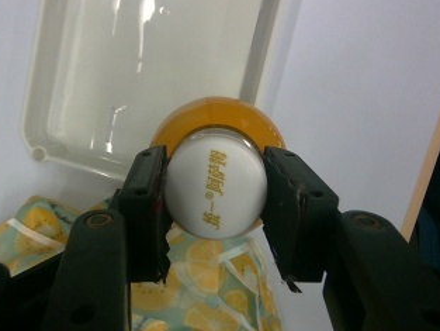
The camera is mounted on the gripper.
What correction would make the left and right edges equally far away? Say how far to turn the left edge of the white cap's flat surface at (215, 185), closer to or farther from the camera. turn it closer to the camera by 1 degree
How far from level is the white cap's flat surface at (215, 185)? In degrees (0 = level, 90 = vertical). 4 degrees
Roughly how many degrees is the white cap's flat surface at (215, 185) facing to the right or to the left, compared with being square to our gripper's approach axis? left by 6 degrees
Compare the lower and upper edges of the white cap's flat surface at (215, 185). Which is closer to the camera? upper
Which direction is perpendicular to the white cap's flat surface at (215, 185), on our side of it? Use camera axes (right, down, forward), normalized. (0.00, 0.19, -0.98)
